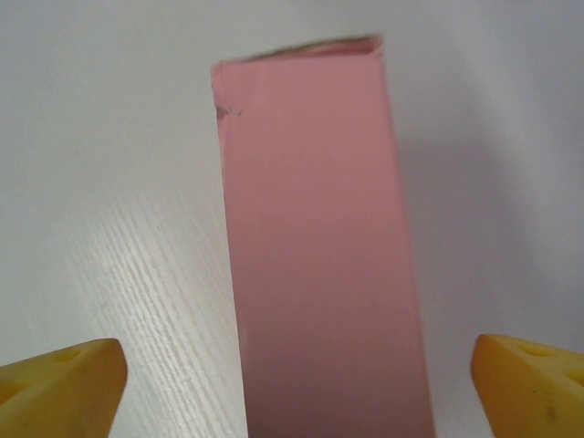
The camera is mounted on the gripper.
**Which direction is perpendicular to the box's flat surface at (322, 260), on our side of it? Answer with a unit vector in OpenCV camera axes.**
(-0.06, -0.09, -0.99)

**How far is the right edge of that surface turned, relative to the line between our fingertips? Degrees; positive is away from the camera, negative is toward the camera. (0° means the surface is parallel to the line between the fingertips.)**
-3

